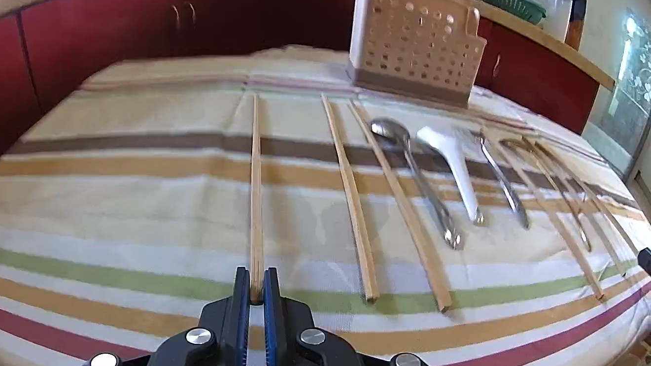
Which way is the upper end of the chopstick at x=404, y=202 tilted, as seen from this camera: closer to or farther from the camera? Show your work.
Ends: upper x=347, y=100; lower x=448, y=309
Axis, lower to upper (right, down, forward): (-0.18, -0.64, 0.75)
Result: farther
